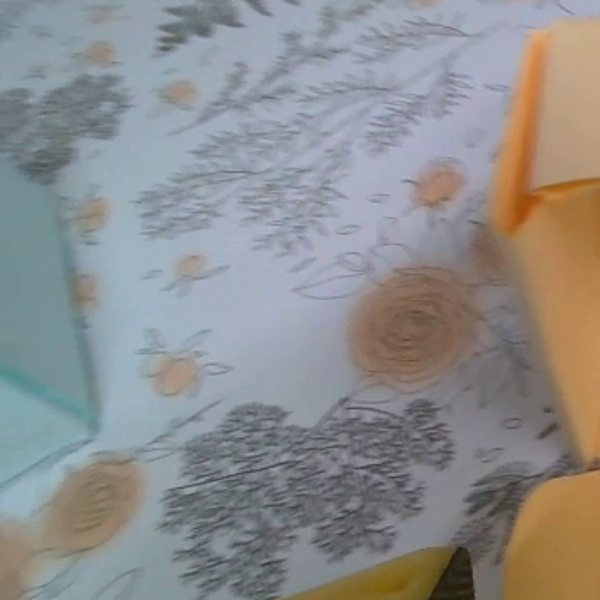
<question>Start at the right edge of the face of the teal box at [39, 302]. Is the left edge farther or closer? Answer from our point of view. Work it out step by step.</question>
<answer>Normal (right, down, forward): (0.87, -0.46, -0.16)
Result: Closer.</answer>
